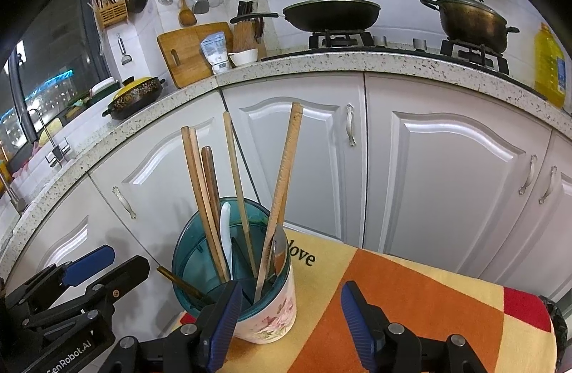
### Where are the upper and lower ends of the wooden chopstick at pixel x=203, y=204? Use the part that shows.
x=187, y=125 and x=225, y=282

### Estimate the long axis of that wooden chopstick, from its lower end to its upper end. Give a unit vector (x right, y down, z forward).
(-0.16, -0.98, -0.14)

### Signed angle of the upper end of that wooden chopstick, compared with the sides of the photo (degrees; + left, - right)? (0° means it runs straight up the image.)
14

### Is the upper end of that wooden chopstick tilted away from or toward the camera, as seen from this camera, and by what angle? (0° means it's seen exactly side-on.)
Toward the camera by 9 degrees.

